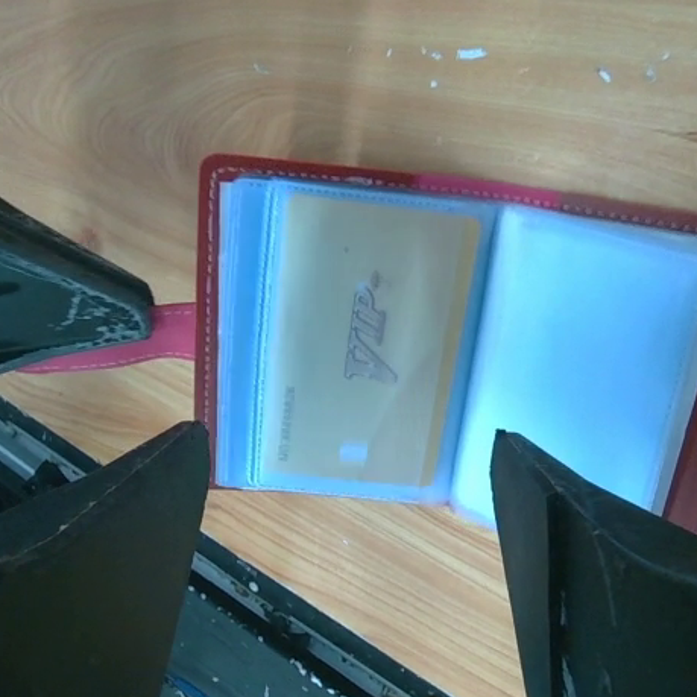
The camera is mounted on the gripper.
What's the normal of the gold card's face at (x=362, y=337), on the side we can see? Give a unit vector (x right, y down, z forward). (0.02, 0.32, -0.95)
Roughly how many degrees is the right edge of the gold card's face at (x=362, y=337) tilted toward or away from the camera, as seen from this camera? 2° away
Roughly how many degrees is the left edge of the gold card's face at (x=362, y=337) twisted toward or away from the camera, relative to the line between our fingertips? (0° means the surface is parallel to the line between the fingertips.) 4° toward
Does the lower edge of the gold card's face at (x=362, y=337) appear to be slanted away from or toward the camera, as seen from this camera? Away
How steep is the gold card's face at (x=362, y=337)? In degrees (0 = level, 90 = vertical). 37°
